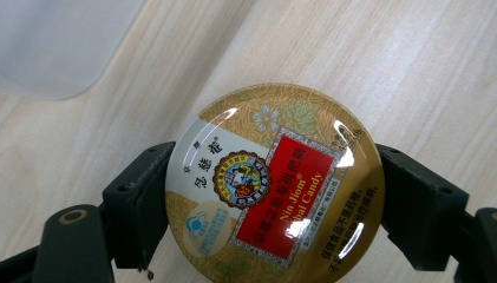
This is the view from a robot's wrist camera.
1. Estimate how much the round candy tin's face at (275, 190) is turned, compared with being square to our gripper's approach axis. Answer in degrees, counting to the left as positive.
2
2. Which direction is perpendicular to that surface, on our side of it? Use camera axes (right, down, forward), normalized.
x=-0.02, y=0.05, z=-1.00
